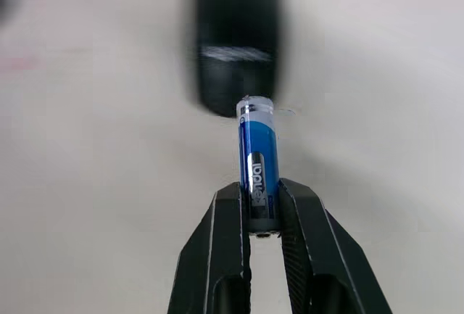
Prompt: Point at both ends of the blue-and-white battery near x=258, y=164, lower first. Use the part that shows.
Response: x=263, y=232 and x=253, y=96

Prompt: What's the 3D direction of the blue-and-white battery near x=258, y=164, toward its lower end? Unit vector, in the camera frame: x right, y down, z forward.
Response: [0.03, 0.90, -0.45]

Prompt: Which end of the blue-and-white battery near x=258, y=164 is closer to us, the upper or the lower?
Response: Lower

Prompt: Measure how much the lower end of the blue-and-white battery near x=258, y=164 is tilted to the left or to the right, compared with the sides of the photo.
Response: 4 degrees right

